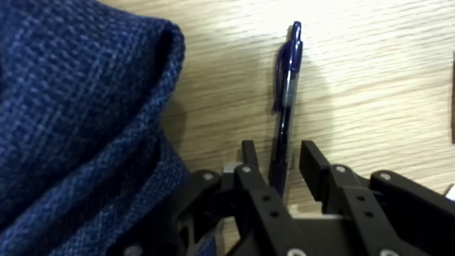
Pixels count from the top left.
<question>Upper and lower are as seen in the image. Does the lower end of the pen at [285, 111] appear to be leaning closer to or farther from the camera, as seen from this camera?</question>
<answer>farther</answer>
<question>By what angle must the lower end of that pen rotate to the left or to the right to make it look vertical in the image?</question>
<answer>turn it right by 6°</answer>
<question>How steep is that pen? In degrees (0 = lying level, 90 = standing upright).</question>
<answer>1°</answer>
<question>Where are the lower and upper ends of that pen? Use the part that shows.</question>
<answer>[276, 196] and [294, 21]</answer>
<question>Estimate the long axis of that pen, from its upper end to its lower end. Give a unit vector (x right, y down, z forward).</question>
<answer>(-0.05, 0.97, 0.22)</answer>
